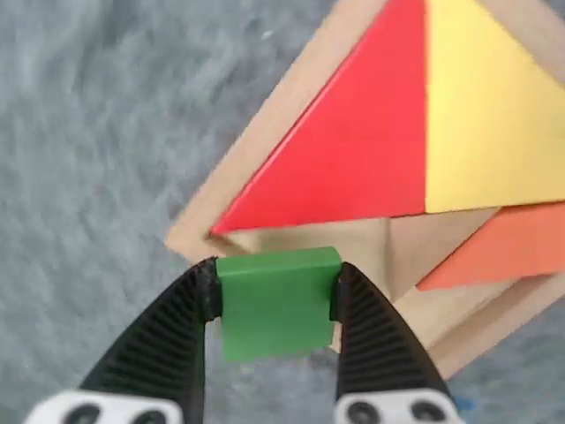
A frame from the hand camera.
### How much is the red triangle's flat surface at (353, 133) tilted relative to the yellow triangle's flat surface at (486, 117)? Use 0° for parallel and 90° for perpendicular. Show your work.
Normal (right, down, forward): (-0.03, 0.42, -0.91)
Other normal: (-0.01, 0.42, -0.91)
Result: 1 deg

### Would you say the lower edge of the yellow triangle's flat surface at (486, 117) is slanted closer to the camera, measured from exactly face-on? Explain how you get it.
Normal (right, down, forward): (-0.01, 0.42, -0.91)
Result: No

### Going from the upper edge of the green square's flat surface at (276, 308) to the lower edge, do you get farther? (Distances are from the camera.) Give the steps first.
Normal (right, down, forward): (0.16, 0.50, -0.85)
Result: Yes

